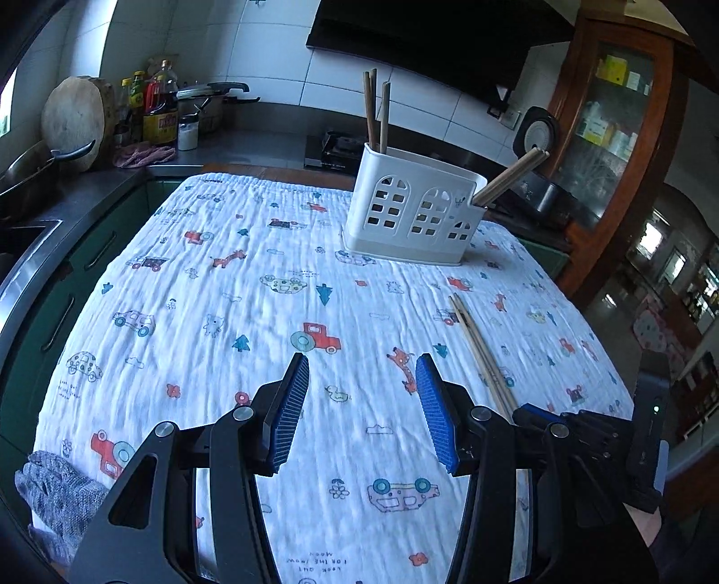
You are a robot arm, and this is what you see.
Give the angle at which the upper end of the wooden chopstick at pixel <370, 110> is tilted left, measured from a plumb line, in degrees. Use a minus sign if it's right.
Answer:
19
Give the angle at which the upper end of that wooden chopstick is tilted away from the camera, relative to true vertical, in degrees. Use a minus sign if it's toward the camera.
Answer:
4
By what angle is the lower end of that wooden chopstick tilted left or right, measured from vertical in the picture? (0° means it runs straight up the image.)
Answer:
Right by 5°.
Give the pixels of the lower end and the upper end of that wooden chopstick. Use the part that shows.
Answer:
<373, 150> and <366, 71>
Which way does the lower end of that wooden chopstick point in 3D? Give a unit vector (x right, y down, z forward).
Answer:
x=0.09, y=0.80, z=0.59
